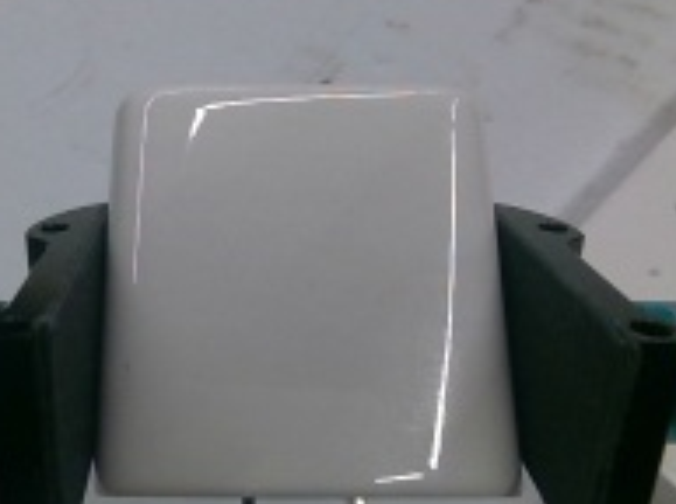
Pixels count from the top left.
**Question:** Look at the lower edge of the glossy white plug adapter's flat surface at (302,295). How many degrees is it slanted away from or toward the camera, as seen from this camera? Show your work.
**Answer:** Normal (right, down, forward): [0.09, -0.28, -0.96]
Result: 13° toward.

